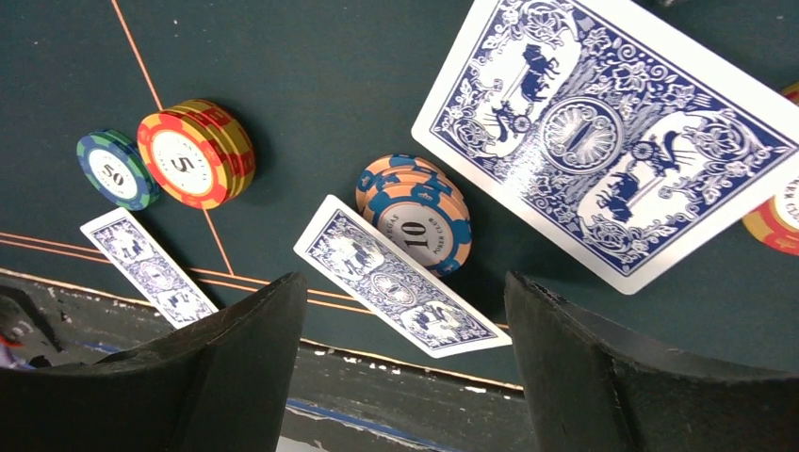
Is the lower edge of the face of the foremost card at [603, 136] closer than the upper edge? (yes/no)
no

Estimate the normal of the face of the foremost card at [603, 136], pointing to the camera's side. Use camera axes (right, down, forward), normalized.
x=-0.48, y=0.48, z=-0.73

